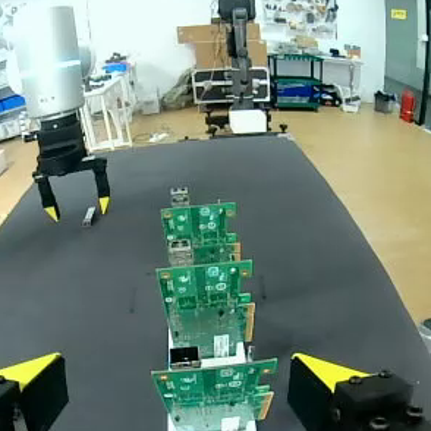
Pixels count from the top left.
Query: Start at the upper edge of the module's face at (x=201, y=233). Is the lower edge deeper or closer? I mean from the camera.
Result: Deeper
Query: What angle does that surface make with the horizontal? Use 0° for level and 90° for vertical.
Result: 88°
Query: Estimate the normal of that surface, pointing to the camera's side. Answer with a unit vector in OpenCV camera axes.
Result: [0.10, 0.51, -0.85]
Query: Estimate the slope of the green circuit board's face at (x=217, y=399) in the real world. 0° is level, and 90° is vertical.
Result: 88°
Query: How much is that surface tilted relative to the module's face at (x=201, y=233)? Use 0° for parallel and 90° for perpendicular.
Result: 4°
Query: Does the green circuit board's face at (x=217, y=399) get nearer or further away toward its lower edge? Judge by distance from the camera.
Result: Further away
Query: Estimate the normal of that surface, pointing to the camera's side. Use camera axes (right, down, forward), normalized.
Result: [0.08, 0.57, -0.82]
